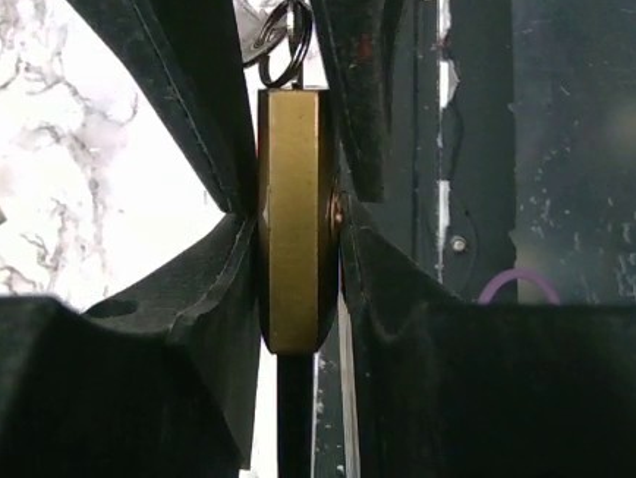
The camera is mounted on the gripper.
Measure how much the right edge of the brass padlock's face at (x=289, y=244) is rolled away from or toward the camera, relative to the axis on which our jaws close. 3° toward the camera
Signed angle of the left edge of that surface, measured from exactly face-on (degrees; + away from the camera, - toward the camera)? 7
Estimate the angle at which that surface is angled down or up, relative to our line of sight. 16° down
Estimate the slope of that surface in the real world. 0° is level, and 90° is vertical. 16°
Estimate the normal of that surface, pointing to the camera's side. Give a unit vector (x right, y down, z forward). [-0.07, 0.27, -0.96]
